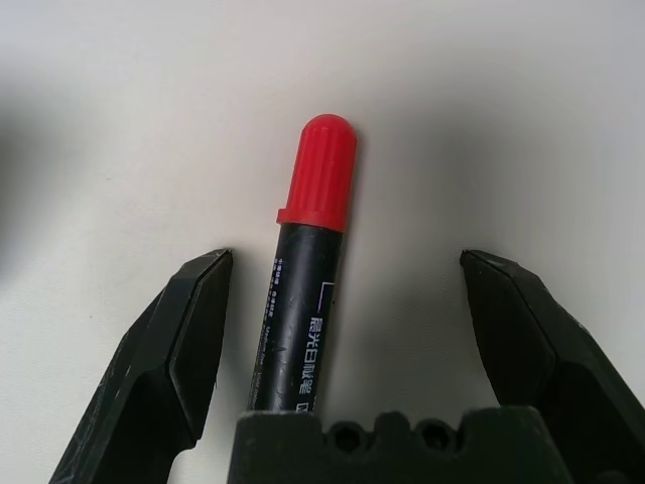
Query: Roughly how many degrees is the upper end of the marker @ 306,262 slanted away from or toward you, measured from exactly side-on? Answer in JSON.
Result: {"direction": "away", "degrees": 5}
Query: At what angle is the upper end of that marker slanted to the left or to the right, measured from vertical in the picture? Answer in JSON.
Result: {"direction": "right", "degrees": 10}
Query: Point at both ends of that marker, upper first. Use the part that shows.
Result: 332,114 and 280,415
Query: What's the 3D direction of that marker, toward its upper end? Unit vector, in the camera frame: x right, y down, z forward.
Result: (0.17, -0.98, 0.13)
